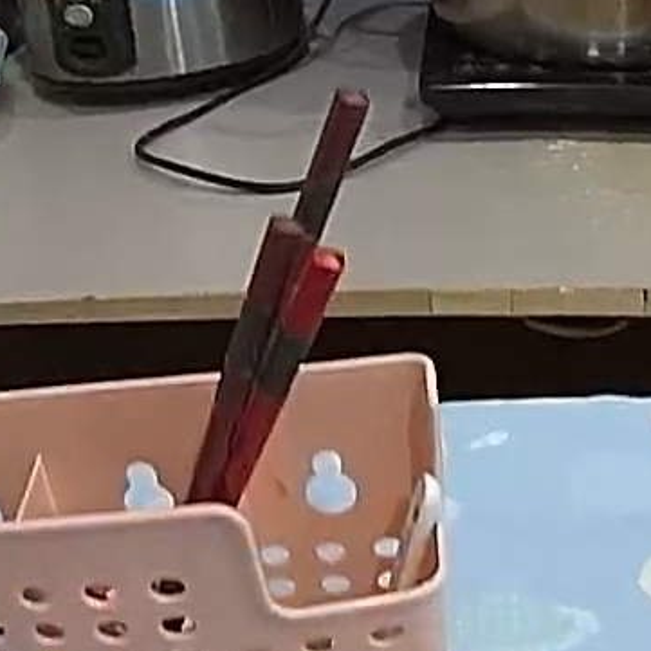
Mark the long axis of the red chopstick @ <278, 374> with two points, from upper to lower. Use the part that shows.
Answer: <329, 247> and <226, 501>
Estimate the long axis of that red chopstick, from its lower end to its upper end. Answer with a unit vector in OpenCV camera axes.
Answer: (0.32, -0.75, -0.57)
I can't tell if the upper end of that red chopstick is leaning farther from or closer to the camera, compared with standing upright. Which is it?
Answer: closer
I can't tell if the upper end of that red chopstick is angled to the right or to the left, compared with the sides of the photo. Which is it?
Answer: right
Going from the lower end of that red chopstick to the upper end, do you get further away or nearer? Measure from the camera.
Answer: nearer
